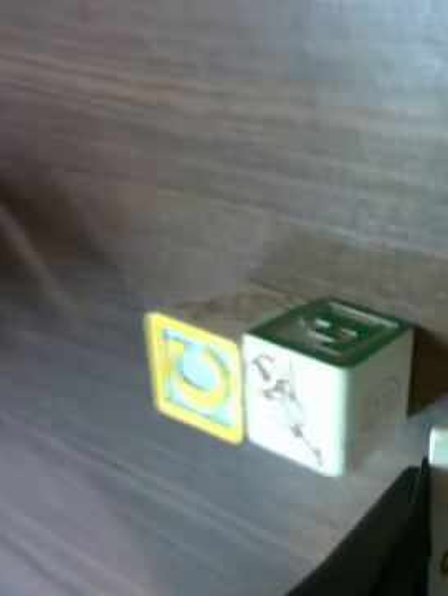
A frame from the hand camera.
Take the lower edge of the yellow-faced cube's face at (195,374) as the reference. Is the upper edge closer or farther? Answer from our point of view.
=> Closer.
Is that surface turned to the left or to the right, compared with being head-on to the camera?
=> Left.
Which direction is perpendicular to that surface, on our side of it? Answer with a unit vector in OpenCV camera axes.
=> (-0.74, 0.29, -0.61)
